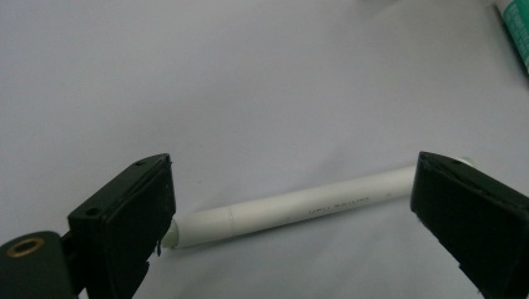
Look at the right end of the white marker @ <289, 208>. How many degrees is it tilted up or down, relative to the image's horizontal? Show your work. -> Ends: right <421, 179>; left <161, 236>
Result: 12° up
